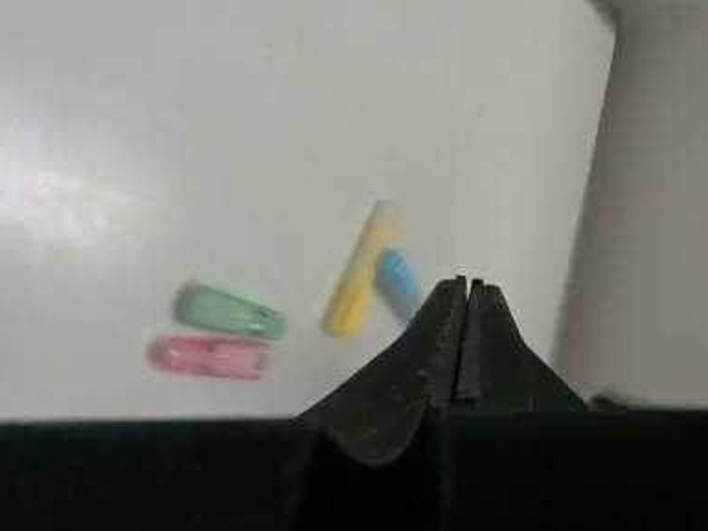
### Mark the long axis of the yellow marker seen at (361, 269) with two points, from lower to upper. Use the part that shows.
(333, 336) and (389, 203)

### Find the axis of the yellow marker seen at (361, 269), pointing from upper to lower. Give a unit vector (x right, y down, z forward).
x=-0.36, y=0.89, z=-0.28

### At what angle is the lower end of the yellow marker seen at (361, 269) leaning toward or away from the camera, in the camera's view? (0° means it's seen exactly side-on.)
16° toward the camera

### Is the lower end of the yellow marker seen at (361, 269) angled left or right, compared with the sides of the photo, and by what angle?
22° left

